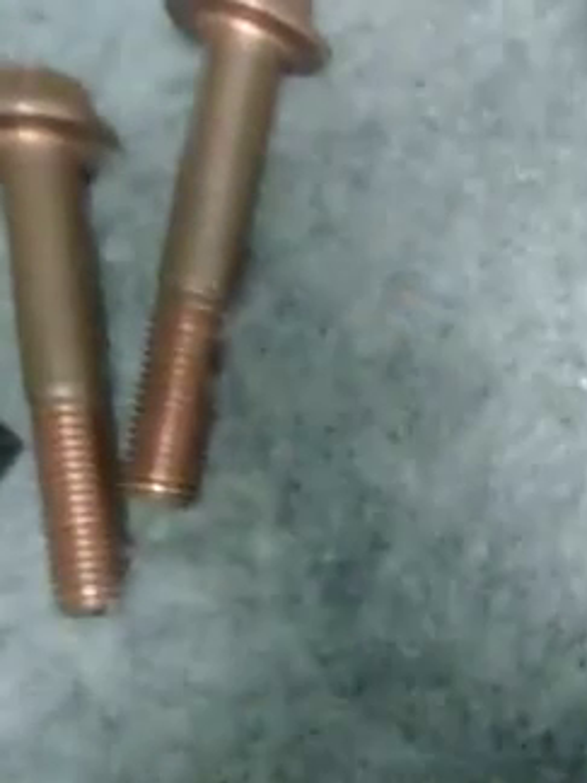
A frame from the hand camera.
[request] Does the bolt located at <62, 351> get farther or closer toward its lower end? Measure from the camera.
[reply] closer
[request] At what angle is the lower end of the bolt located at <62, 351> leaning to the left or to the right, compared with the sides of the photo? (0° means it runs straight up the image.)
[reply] to the right by 6°
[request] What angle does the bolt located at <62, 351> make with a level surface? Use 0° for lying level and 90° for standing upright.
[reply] 5°
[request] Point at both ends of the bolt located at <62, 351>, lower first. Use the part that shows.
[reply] <91, 613> and <37, 68>
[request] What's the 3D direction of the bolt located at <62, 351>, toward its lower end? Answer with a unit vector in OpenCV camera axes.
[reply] (0.08, 0.96, -0.27)
